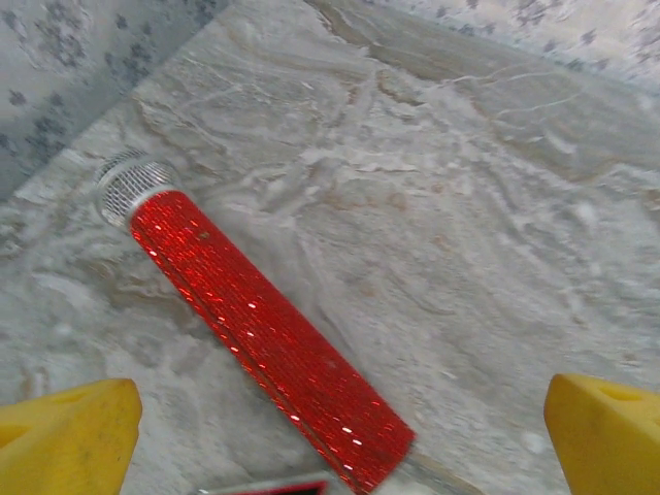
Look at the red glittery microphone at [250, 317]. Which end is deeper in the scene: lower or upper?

The upper end

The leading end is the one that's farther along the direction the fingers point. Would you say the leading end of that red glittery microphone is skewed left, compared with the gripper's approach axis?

Yep

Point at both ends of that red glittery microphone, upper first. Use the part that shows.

[109, 159] and [390, 472]

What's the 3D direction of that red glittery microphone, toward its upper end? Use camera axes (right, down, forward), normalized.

(-0.69, -0.66, 0.28)

